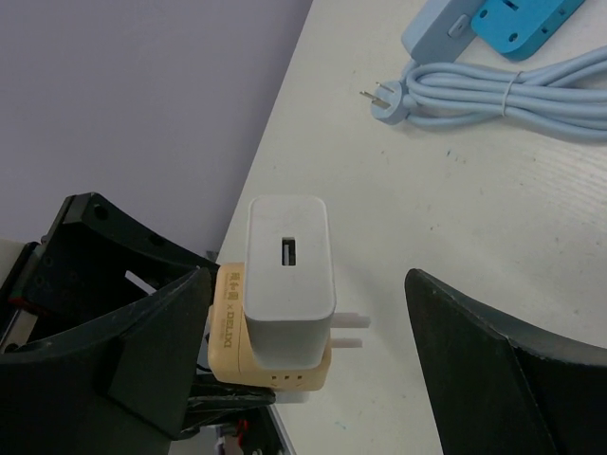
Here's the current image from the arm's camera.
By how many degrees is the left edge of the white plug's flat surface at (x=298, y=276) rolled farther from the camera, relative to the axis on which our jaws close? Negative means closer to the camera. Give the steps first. Normal (right, down, forward): (-0.06, -0.52, -0.85)
Line between the fingertips: (1.00, 0.00, -0.02)
Result: 2
